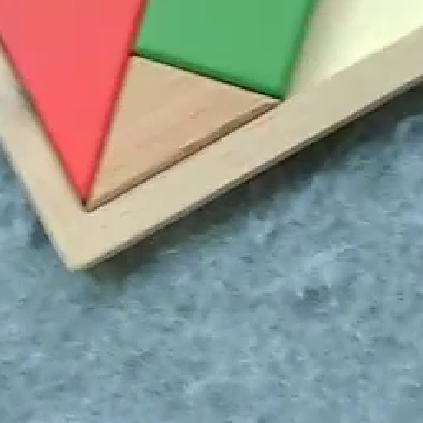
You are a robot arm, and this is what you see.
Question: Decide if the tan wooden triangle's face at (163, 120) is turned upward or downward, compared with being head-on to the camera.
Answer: Upward.

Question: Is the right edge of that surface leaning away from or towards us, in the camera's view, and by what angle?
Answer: Towards us by 7 deg.

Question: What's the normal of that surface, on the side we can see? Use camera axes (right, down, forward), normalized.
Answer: (-0.06, -0.12, -0.99)

